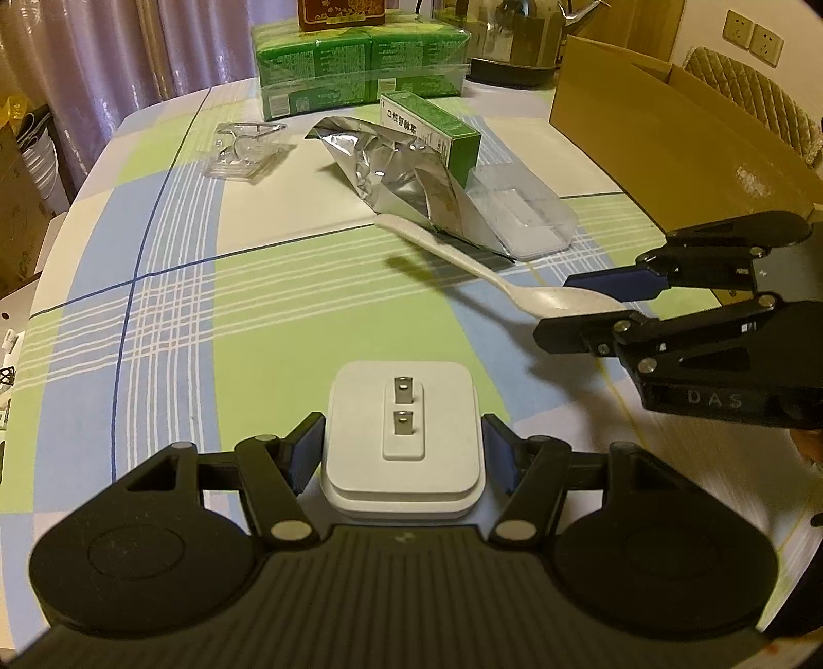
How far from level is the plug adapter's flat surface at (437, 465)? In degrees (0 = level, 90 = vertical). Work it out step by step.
Normal (right, down, forward): x=0.02, y=-0.61, z=-0.79
Up: x=0.06, y=-0.56, z=-0.83
Result: 4°
